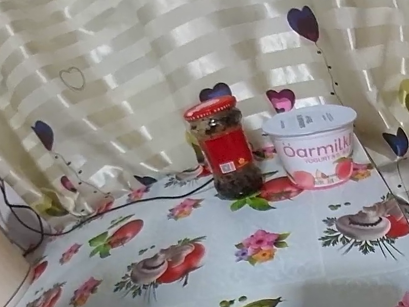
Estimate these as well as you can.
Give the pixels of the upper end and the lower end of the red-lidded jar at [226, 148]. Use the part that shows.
[208, 100] and [243, 197]

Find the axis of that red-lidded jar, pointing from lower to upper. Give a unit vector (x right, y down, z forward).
(-0.35, -0.88, -0.32)

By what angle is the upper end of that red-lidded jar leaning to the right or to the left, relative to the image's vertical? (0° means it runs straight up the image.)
20 deg to the left

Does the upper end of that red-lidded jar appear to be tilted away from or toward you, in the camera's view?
Toward me

